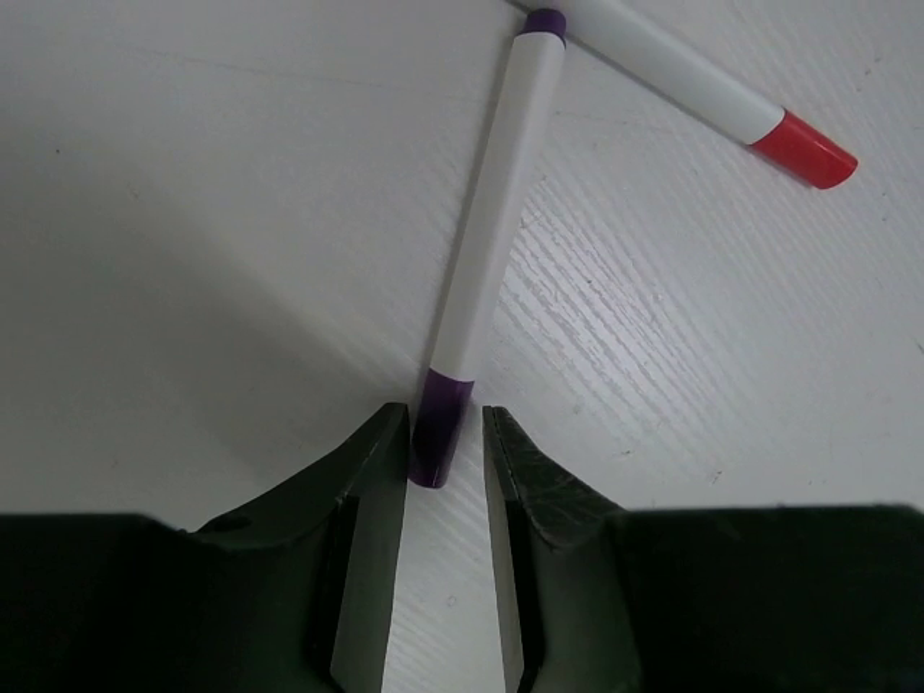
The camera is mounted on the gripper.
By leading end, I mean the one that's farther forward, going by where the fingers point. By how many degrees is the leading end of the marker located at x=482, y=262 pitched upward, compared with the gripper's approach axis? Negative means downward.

45

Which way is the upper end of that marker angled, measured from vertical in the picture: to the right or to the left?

To the right

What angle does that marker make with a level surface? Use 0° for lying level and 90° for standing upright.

1 degree

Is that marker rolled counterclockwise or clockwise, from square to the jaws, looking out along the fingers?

Clockwise

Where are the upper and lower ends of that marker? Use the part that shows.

x=552, y=9 and x=421, y=485

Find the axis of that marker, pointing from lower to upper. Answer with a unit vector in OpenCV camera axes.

(0.26, -0.96, -0.09)

